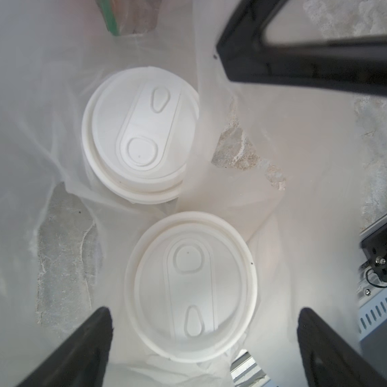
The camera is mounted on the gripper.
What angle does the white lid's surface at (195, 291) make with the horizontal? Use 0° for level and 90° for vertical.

12 degrees

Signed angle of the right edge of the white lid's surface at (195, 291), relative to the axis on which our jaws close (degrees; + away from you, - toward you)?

1

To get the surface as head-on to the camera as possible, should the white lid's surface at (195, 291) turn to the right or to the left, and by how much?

turn it 3 degrees right

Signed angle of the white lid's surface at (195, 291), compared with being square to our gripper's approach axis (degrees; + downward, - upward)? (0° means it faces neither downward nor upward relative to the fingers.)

-38

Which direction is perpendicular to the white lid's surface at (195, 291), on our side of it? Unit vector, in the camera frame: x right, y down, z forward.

[-0.06, -0.18, -0.98]

